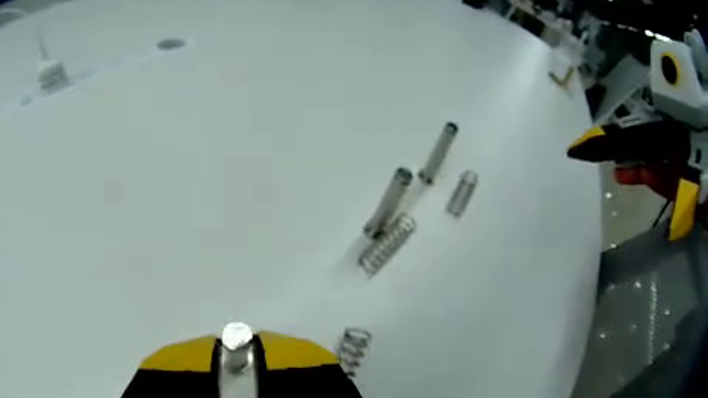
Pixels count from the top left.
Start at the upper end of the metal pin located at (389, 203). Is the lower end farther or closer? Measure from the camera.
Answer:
farther
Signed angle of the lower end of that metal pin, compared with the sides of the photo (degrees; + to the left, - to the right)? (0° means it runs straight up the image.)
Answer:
29
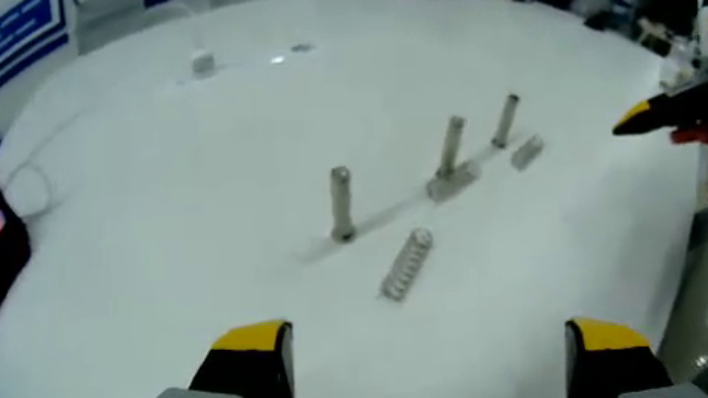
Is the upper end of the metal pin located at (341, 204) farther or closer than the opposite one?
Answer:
closer
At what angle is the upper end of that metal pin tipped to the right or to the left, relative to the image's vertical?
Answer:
3° to the left
